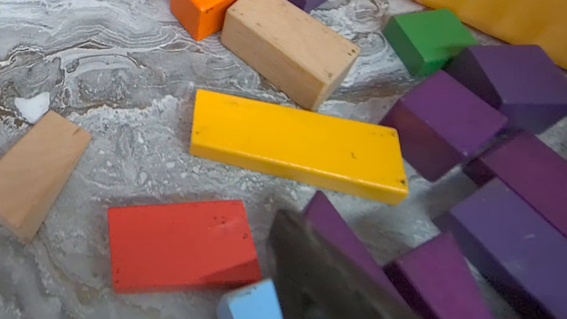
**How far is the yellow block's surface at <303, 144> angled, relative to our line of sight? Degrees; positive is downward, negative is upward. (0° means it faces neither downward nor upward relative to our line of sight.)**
-25

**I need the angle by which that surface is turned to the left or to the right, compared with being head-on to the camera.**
18° right

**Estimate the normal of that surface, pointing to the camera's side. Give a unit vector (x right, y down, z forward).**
x=0.25, y=-0.38, z=-0.89

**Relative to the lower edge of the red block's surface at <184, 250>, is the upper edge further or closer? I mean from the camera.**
further

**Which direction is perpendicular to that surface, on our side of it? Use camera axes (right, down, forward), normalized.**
x=0.25, y=-0.38, z=-0.89

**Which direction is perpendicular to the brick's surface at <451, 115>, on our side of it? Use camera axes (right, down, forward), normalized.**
x=0.25, y=-0.36, z=-0.90

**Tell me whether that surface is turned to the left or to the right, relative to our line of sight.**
right

